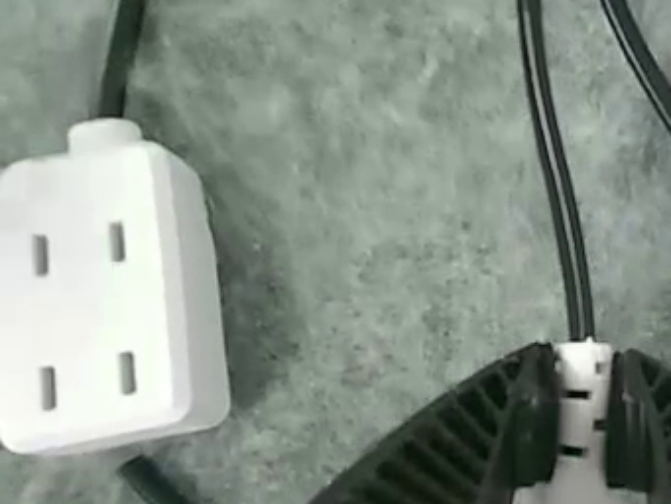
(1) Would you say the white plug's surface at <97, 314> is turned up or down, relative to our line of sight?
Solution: Up
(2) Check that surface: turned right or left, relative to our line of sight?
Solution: Left
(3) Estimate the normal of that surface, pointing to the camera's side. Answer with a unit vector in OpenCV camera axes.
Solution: x=-0.28, y=-0.19, z=-0.94
